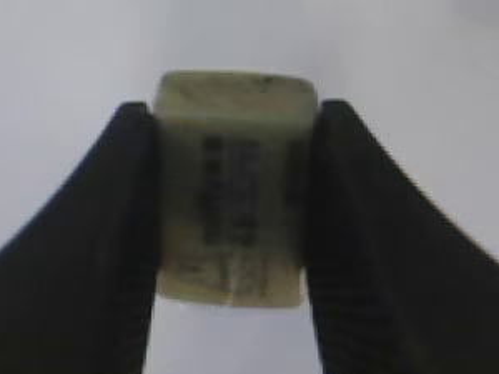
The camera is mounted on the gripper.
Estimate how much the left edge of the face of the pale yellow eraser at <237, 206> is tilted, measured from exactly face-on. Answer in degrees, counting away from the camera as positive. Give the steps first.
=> Normal (right, down, forward): (-0.03, 0.62, -0.79)
Result: 3
